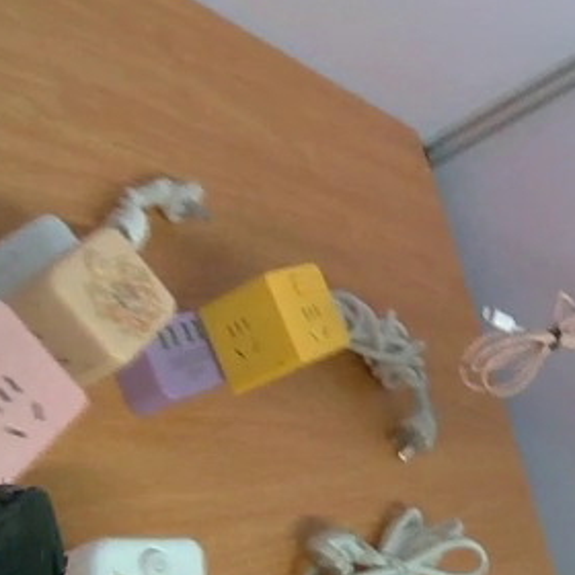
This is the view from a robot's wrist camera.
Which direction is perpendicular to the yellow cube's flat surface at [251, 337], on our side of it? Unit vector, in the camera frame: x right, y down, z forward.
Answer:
x=-0.56, y=0.15, z=-0.82
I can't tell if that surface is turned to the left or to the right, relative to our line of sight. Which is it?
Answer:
Left
